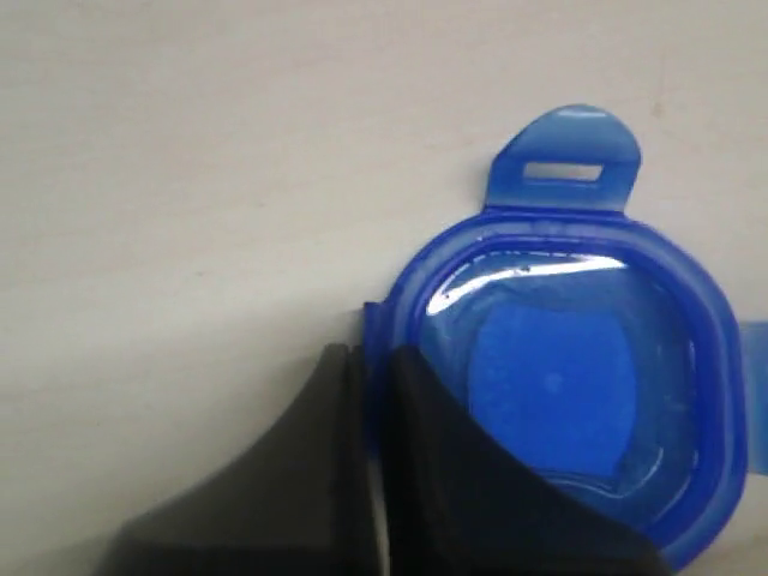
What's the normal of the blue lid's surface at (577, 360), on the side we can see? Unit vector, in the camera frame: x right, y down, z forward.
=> x=0.03, y=-0.10, z=-1.00
